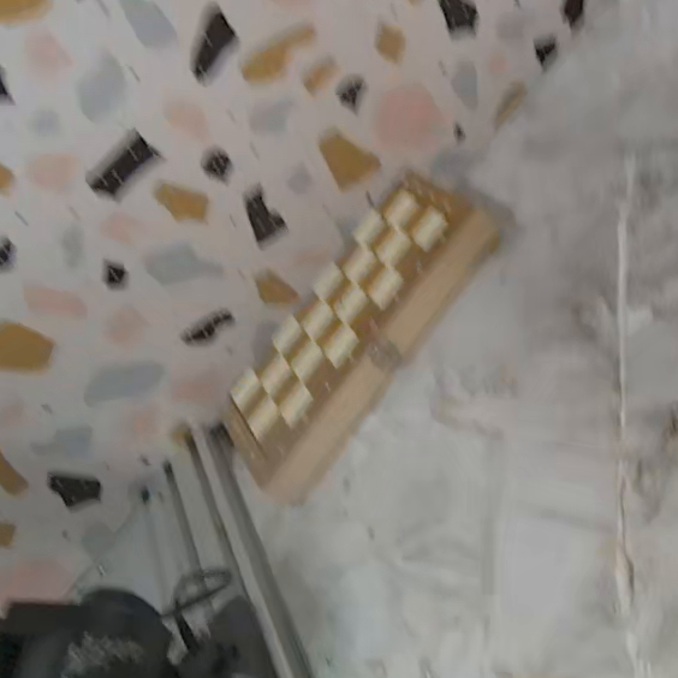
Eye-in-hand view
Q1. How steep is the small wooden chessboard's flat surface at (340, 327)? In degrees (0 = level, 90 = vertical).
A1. 1°

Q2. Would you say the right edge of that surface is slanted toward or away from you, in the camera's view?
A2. toward

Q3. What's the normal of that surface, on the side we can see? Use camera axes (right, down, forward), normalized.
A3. (-0.70, -0.51, -0.50)

